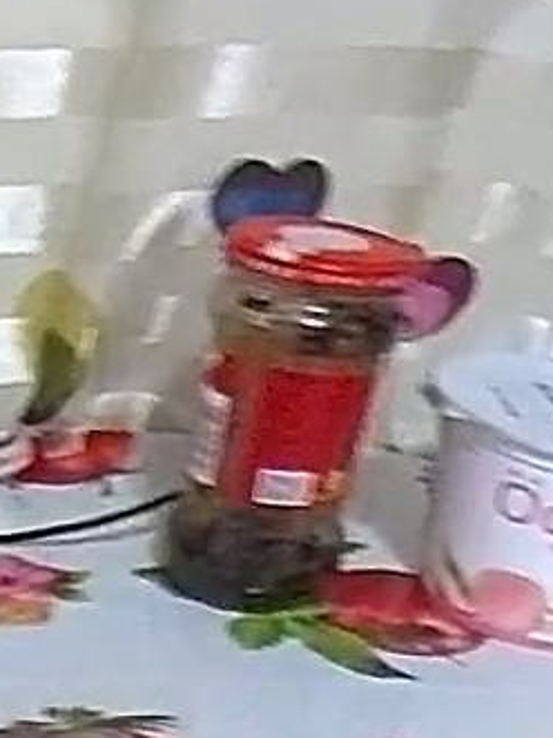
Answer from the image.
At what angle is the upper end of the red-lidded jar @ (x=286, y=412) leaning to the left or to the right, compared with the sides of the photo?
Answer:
to the right by 12 deg
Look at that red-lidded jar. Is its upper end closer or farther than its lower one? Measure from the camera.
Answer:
closer
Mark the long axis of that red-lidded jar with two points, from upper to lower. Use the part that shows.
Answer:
(x=332, y=219) and (x=247, y=609)
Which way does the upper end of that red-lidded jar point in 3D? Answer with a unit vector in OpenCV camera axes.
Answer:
(0.16, -0.93, -0.34)
